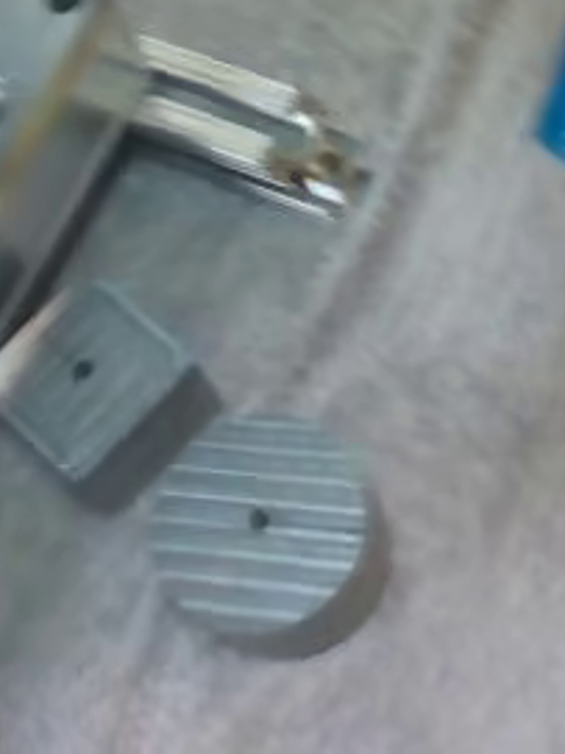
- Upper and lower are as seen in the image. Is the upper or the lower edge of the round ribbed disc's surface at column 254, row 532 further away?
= the upper edge
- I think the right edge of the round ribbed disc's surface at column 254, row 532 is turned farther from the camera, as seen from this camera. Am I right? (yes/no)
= no
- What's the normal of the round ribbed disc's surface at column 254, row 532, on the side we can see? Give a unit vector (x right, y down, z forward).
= (-0.22, -0.33, -0.92)
